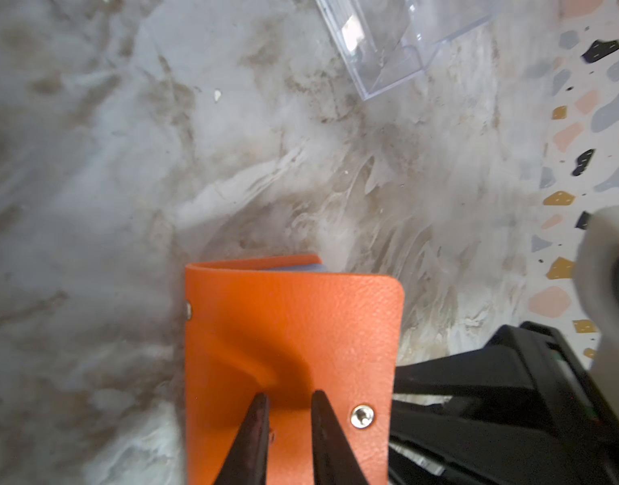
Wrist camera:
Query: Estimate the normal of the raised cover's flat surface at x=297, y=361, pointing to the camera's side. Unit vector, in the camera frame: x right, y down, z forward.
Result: [0.12, 0.13, -0.98]
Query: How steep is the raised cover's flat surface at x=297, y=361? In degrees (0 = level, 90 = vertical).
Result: 36 degrees
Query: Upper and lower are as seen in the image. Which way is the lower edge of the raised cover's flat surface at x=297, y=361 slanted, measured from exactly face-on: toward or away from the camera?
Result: away from the camera
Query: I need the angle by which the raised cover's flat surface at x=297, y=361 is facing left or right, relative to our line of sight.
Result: 5 degrees right
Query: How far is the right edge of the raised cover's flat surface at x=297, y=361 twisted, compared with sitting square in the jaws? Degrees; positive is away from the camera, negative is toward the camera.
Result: 2
